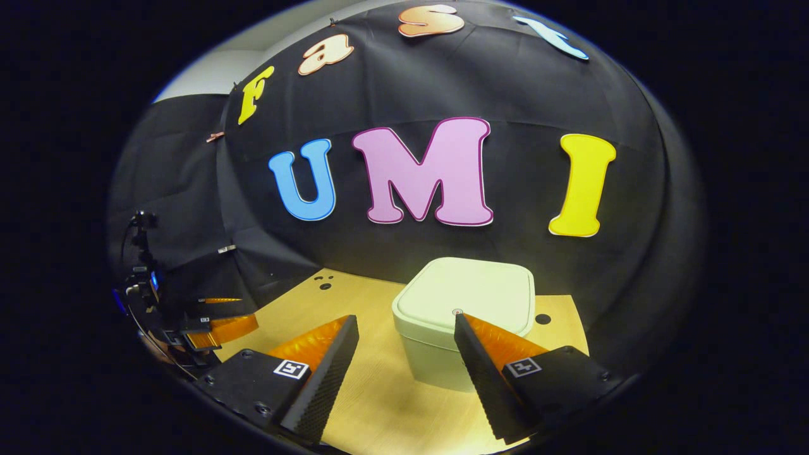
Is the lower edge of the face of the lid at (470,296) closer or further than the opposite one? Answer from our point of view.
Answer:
closer
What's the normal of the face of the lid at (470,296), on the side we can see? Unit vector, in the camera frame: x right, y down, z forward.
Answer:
(-0.11, -0.95, -0.31)
